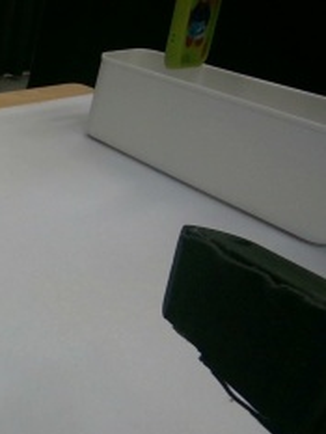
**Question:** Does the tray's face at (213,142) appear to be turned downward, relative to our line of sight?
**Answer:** yep

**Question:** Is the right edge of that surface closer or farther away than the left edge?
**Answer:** closer

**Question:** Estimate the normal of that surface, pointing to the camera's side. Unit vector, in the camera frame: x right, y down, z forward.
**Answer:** [-0.49, 0.32, -0.81]

